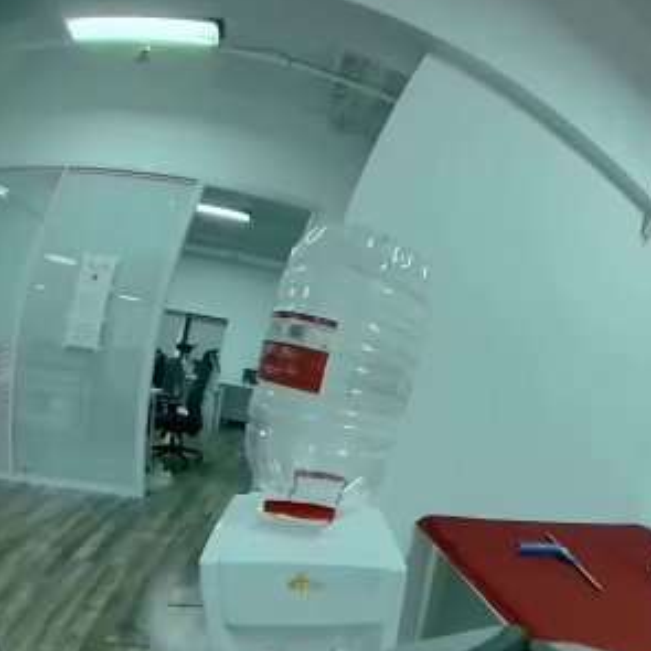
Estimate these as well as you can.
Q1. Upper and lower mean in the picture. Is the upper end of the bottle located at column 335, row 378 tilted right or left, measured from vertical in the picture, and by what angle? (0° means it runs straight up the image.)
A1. 14 degrees right.

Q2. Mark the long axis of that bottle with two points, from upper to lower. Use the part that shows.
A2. column 382, row 234 and column 308, row 523

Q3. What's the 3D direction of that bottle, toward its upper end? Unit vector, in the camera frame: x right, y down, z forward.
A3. [0.28, -0.95, 0.11]

